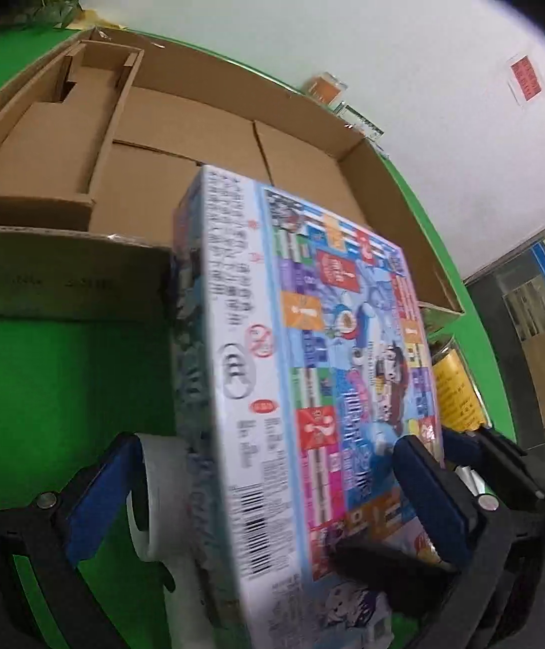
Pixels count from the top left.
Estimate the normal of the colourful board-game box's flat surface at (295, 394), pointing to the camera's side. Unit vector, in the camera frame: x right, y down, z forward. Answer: [0.56, -0.30, -0.77]
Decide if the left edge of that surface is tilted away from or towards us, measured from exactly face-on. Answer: towards us
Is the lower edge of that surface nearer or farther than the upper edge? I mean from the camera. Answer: nearer
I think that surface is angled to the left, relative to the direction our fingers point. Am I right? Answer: no
